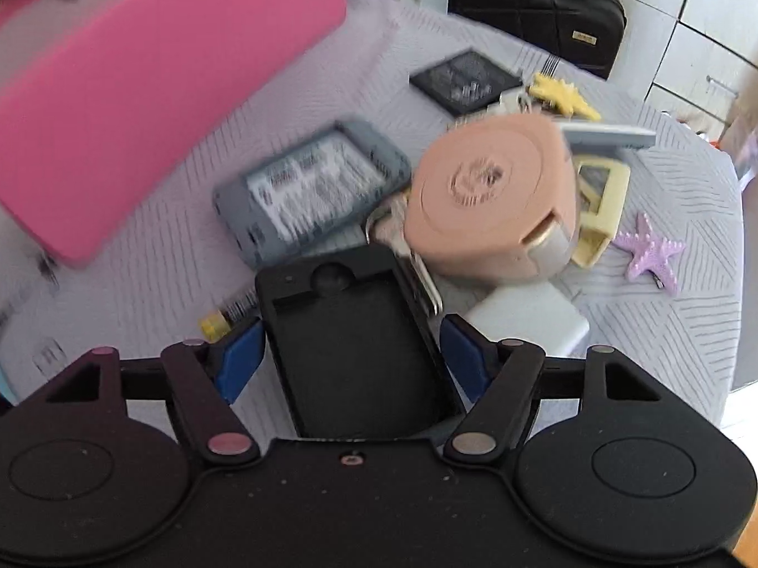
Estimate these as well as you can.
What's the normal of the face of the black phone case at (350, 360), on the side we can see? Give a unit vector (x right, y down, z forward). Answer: (0.05, -0.42, -0.90)
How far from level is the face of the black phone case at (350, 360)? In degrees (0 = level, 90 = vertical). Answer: 3 deg
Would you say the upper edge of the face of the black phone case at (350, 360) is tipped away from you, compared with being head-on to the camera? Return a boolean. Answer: true
